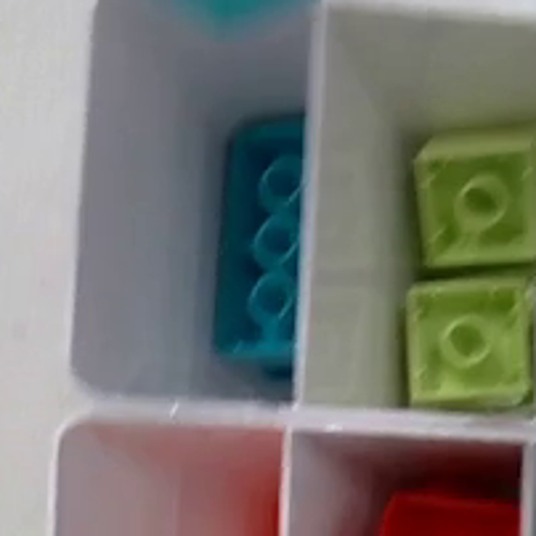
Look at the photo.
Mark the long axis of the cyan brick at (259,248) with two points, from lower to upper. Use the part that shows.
(256,379) and (262,109)
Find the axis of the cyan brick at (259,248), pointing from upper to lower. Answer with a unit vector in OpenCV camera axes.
(-0.02, 0.96, -0.28)
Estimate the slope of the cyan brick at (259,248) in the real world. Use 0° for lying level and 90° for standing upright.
1°.
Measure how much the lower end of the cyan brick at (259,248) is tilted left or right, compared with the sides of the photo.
1° left.
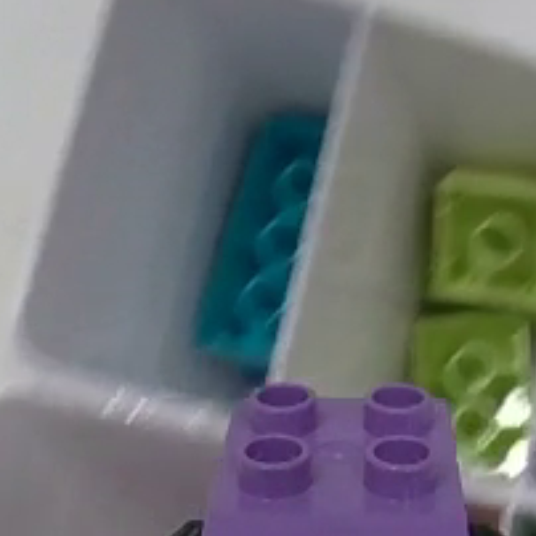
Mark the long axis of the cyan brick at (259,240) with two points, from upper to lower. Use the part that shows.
(295,103) and (224,374)
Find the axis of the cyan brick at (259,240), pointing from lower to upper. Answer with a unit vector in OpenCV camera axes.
(0.25, -0.93, 0.26)
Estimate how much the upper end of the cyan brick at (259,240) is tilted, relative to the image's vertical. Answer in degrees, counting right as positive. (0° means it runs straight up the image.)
15
